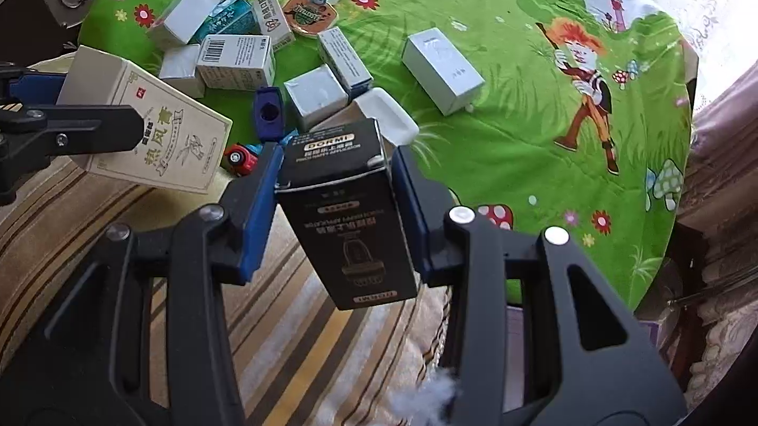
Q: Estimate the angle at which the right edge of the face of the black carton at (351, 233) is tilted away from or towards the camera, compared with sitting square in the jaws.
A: away from the camera by 1°
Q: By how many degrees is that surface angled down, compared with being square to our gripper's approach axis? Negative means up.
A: 1
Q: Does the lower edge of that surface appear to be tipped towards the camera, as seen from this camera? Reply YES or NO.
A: NO
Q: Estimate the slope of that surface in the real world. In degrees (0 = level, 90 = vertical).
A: 54°
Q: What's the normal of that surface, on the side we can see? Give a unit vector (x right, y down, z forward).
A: [0.13, 0.67, -0.73]
